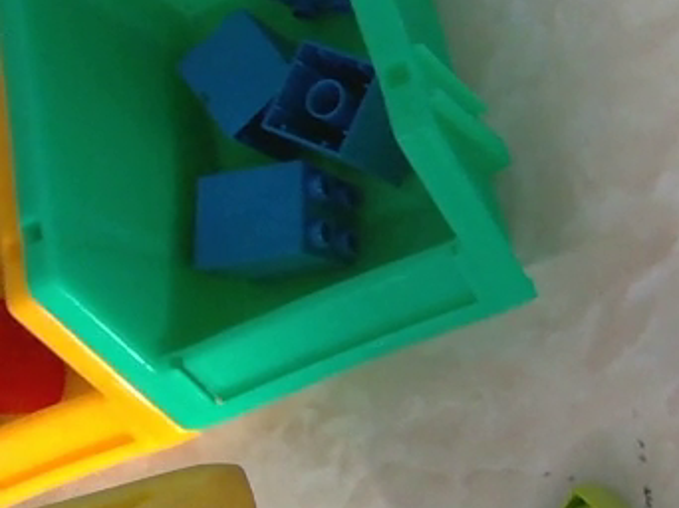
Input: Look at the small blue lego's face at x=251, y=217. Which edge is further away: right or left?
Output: left
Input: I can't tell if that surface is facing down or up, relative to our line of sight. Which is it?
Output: up
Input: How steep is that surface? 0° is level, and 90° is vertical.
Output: 2°
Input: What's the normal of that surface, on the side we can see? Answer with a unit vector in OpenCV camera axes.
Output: [-0.52, -0.16, -0.84]
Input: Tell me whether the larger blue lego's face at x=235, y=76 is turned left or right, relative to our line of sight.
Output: left
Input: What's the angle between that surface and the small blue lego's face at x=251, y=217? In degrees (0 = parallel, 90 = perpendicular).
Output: 1°
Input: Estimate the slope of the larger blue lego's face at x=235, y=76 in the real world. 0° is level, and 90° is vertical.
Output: 0°
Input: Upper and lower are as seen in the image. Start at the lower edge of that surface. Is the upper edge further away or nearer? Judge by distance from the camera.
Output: further away
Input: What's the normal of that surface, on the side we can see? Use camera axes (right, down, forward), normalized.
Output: [-0.53, -0.17, -0.83]
